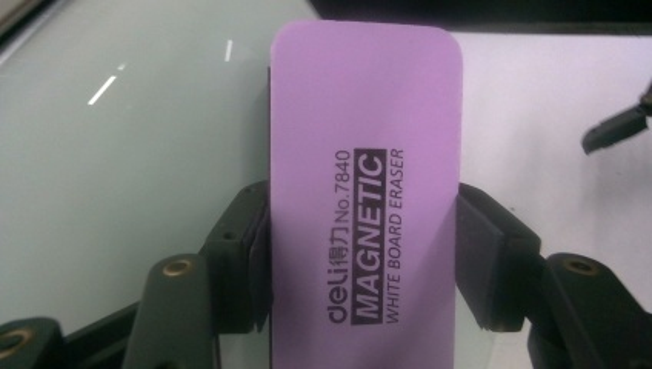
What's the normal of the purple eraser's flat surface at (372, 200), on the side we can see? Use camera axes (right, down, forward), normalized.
(0.08, 0.03, -1.00)

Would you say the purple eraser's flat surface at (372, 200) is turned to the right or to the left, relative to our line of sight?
Right.

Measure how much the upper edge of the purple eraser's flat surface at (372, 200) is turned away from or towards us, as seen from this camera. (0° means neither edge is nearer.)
5° towards.

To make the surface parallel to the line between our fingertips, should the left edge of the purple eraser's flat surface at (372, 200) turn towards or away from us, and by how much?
Turn it 5° away from us.

